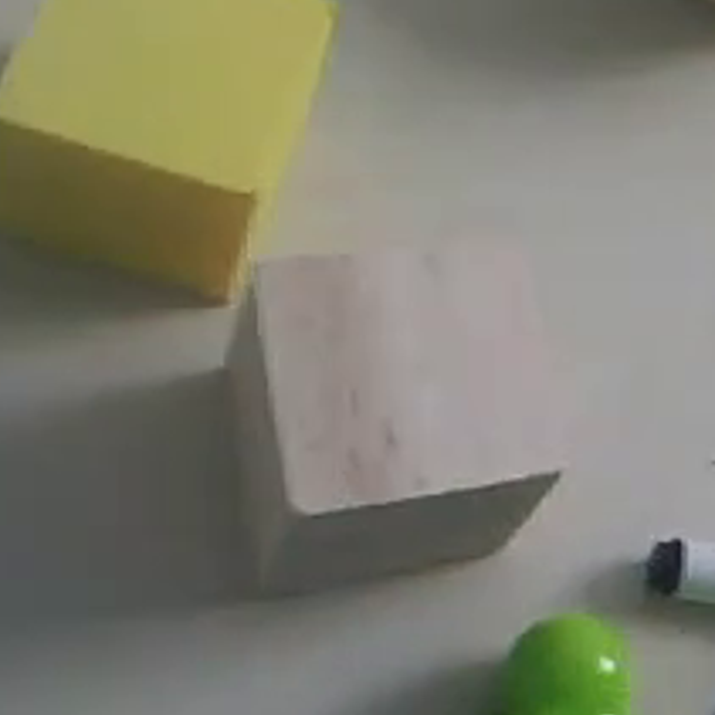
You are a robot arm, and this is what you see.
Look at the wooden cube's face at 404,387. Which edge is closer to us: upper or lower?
the lower edge

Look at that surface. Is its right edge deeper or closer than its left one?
deeper

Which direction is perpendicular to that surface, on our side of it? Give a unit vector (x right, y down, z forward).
x=0.14, y=-0.39, z=-0.91

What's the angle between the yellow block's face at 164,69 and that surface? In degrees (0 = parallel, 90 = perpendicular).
0 degrees

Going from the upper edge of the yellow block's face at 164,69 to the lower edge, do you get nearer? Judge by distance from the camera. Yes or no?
yes

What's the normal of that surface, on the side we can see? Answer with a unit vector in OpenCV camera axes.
x=0.15, y=-0.39, z=-0.91

